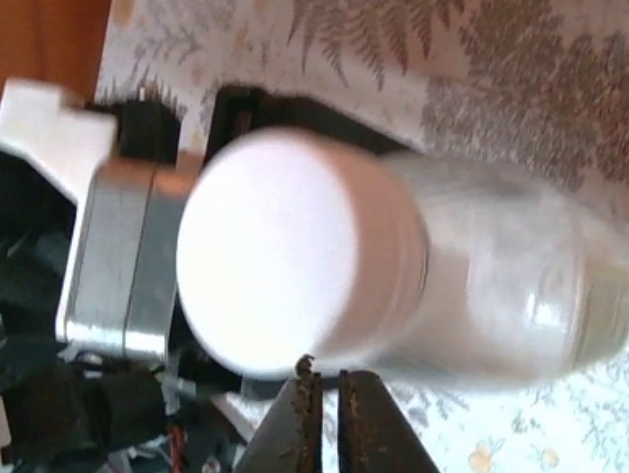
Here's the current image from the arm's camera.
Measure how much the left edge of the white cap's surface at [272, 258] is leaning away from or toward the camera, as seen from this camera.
Away by 35 degrees
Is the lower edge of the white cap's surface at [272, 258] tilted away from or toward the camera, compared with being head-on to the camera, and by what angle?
0 degrees
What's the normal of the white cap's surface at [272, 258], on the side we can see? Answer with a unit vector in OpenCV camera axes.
(-0.53, -0.02, -0.85)
